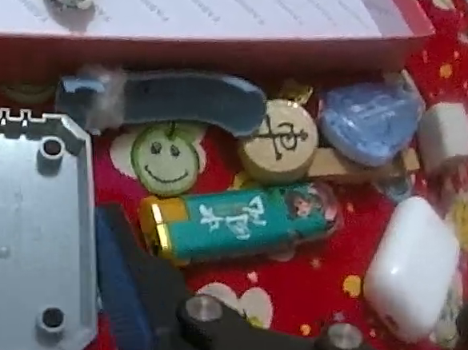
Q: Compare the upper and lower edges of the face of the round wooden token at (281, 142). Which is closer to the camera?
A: lower
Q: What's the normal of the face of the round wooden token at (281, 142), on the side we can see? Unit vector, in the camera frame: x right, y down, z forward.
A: [0.07, -0.34, -0.94]
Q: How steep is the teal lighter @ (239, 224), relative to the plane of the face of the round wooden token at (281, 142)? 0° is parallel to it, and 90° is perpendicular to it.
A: 29°
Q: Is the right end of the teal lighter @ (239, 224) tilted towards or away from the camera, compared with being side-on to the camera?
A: away
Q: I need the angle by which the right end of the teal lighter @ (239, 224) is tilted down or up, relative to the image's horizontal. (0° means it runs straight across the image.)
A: 9° up
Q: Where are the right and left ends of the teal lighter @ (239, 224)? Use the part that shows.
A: (336, 206) and (142, 237)
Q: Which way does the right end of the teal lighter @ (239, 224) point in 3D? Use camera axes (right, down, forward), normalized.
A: [0.80, -0.06, 0.60]
